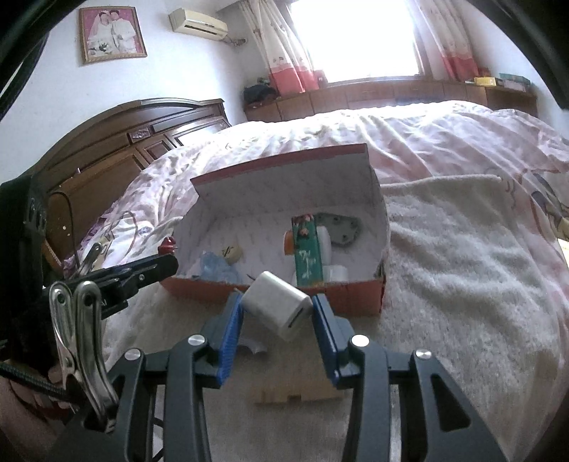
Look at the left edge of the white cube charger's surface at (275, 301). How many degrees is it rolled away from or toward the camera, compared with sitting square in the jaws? Away by 18 degrees
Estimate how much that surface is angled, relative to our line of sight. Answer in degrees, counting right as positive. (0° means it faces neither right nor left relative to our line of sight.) -19
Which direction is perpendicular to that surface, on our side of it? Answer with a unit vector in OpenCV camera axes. [-0.28, -0.55, -0.78]
